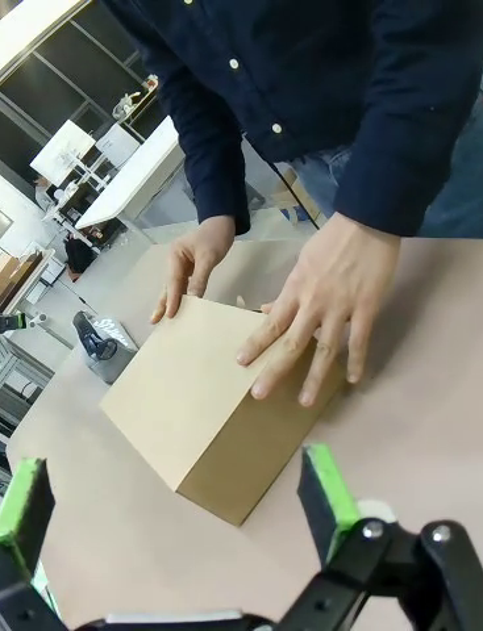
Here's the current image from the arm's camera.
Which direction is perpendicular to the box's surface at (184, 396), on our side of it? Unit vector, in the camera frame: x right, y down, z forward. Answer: (-0.60, -0.62, -0.50)
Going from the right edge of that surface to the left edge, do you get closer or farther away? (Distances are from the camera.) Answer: farther away
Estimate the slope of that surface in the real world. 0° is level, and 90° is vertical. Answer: 2 degrees
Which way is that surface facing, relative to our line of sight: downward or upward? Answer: upward
